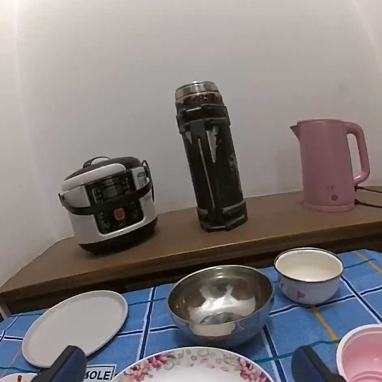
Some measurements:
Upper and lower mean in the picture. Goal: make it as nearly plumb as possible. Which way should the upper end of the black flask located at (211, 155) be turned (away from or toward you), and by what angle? Turn it toward me by 1 degree
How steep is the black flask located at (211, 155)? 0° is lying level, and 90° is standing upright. 88 degrees
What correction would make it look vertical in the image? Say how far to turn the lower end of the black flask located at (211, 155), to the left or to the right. Turn it to the left by 12 degrees
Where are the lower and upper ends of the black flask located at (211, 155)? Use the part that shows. (225, 230) and (193, 82)
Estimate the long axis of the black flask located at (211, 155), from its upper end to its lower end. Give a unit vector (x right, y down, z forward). (0.21, 0.97, 0.11)
